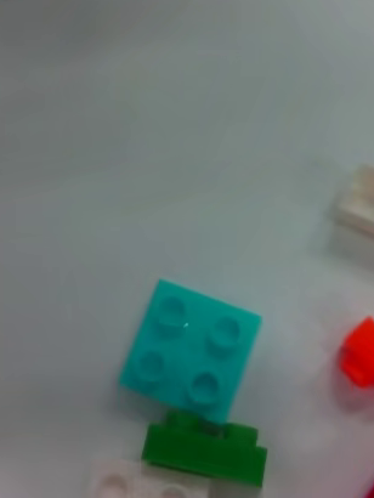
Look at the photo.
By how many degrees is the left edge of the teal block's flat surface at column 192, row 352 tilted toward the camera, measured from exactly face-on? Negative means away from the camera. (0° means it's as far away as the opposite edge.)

-6

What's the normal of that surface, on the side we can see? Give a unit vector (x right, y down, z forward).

[-0.10, -0.26, -0.96]

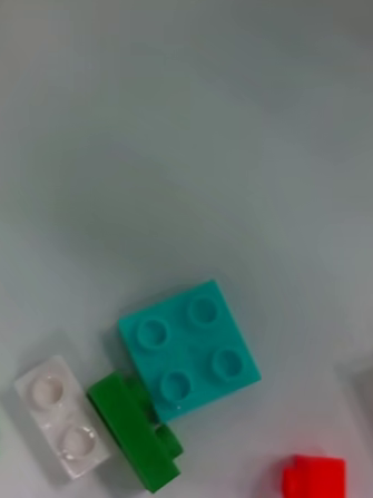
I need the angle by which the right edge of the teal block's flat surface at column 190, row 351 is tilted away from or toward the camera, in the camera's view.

Away from the camera by 7 deg.

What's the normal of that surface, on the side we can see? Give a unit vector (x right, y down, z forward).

[0.12, -0.24, -0.96]

